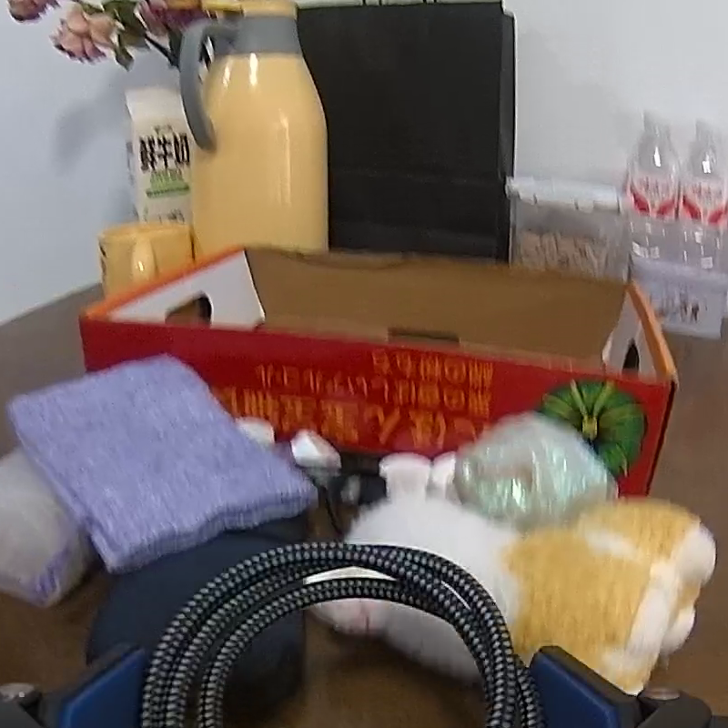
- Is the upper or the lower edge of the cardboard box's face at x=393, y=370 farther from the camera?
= Lower.
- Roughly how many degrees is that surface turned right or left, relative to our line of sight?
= 14° left.
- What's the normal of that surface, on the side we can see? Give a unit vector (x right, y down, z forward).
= [-0.27, 0.36, -0.89]
